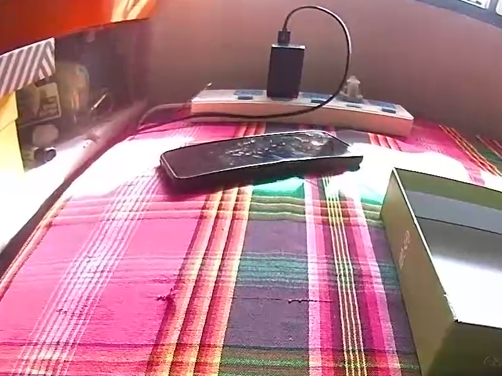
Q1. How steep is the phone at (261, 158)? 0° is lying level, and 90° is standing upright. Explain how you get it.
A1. Ends: right (361, 149); left (162, 177)
Axis, left to right (right, down, forward): (0.92, -0.15, 0.36)
Up: (0.02, -0.90, -0.43)
Result: 0°

